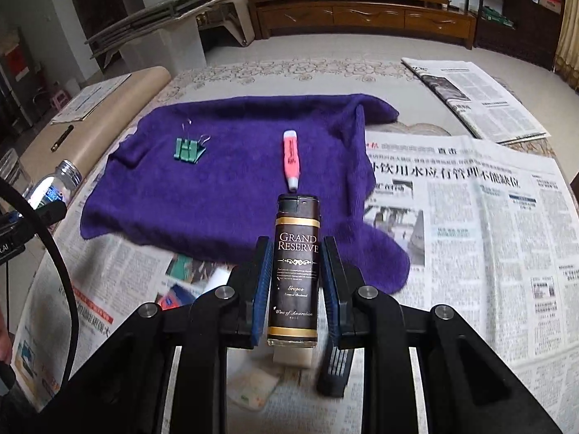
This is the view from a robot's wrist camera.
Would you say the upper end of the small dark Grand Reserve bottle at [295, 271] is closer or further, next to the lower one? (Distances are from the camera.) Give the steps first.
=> Ends: upper [299, 194]; lower [291, 347]
Axis, lower to upper (right, down, forward): x=0.06, y=-0.92, z=0.39
Result: Further
